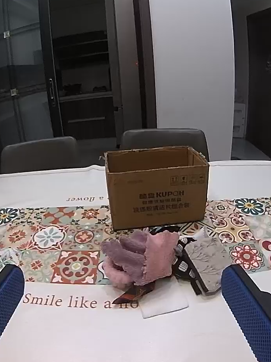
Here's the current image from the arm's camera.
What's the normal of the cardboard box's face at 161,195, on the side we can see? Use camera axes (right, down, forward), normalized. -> x=0.11, y=0.44, z=-0.89
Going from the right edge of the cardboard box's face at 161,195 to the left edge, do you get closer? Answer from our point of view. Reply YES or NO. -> YES
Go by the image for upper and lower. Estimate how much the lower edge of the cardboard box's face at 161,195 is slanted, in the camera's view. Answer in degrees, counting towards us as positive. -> -30
